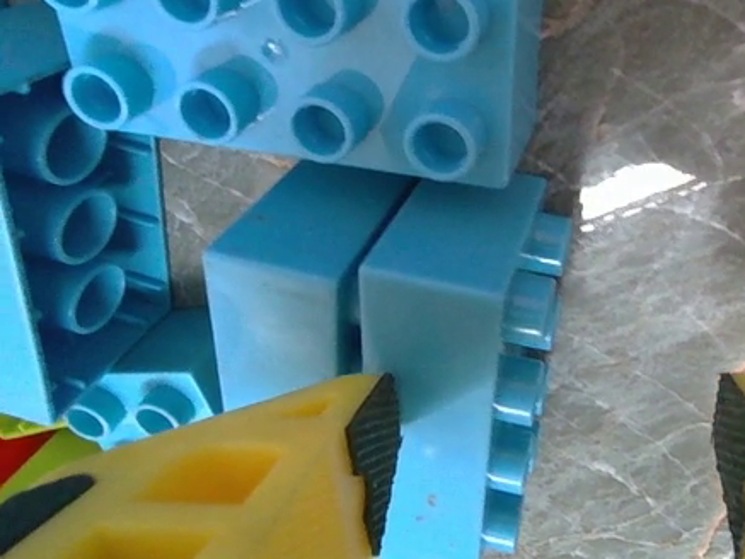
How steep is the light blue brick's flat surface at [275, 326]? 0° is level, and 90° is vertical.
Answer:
2 degrees
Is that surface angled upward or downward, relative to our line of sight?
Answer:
downward
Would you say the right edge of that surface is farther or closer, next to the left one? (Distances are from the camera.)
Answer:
closer
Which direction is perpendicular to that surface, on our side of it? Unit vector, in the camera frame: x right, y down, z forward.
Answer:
x=-0.39, y=0.56, z=-0.73
